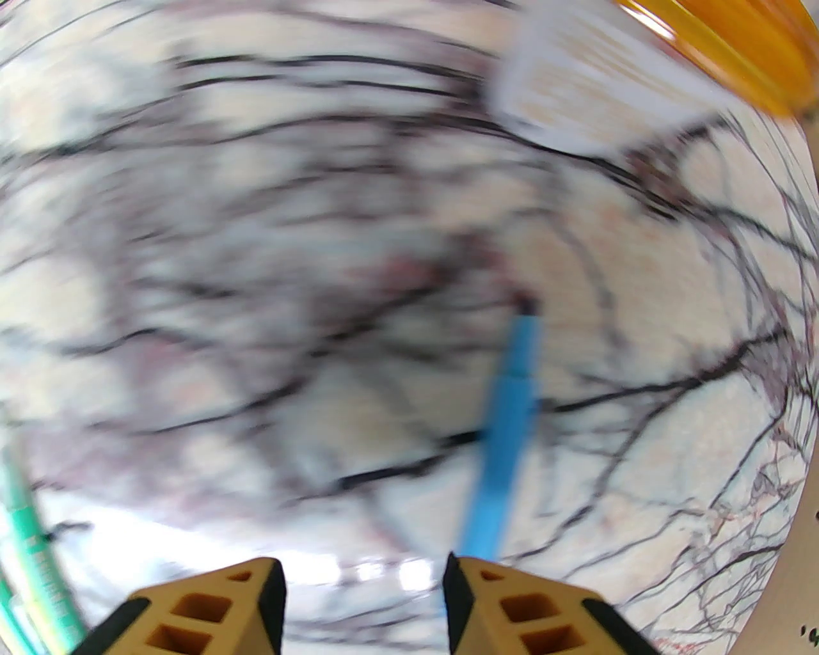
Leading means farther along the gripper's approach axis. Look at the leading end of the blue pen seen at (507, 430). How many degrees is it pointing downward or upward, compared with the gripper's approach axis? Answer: 53 degrees up.
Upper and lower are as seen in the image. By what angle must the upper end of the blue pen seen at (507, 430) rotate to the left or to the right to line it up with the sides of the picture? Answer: Turn it 11 degrees left.
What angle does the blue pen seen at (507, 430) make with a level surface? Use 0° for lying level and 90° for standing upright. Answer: 10 degrees.
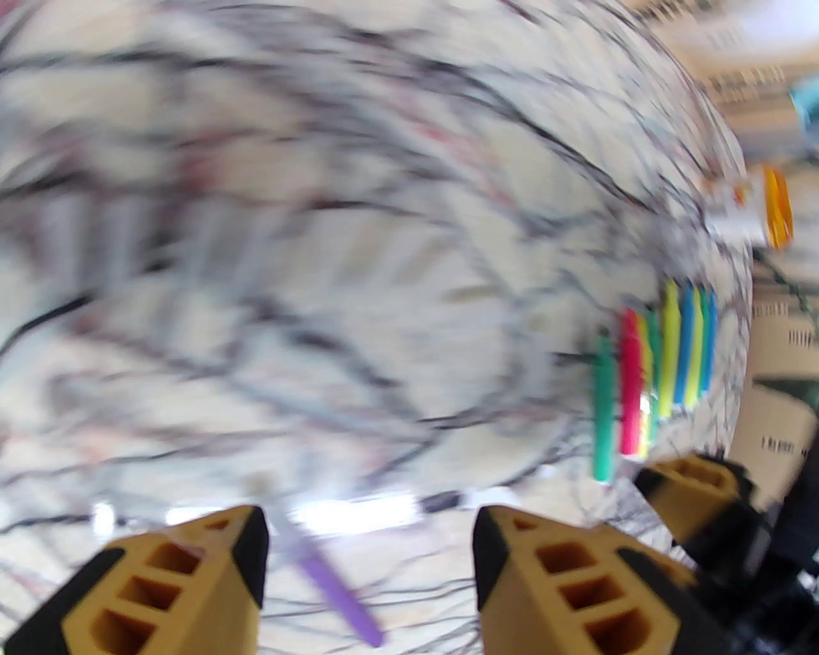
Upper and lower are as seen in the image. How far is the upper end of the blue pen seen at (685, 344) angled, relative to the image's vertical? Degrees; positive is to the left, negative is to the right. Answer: -5
